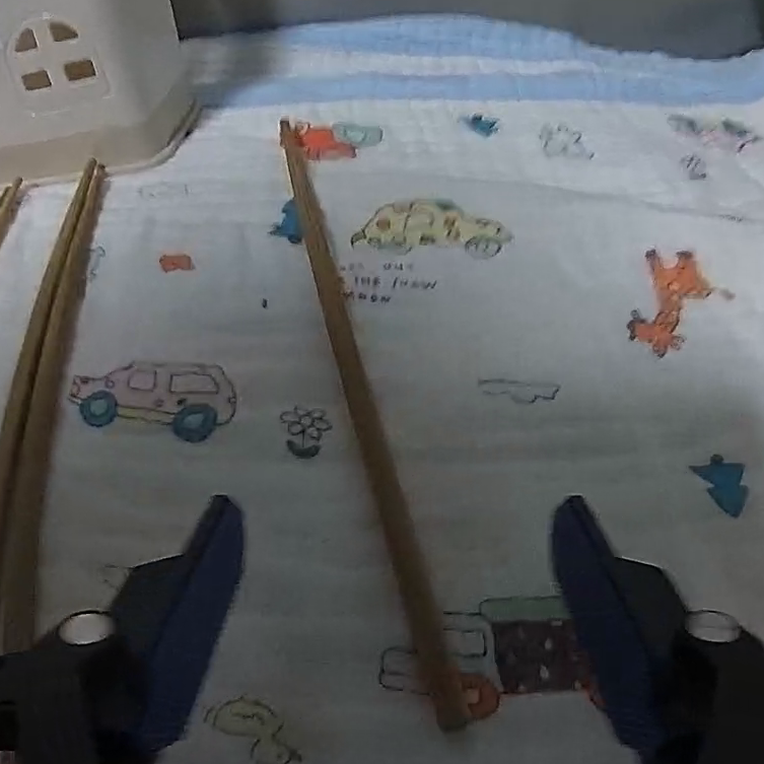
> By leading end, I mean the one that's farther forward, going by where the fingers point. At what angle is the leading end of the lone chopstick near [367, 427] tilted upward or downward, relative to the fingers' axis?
Upward by 36°
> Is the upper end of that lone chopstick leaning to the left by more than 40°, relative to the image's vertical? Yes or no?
No
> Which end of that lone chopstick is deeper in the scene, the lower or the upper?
The upper end
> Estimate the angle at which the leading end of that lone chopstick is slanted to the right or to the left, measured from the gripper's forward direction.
To the left by 18°
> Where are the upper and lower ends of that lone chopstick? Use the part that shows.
[284, 120] and [458, 730]
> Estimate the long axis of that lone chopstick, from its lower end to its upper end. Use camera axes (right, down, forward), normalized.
(-0.24, -0.78, 0.58)
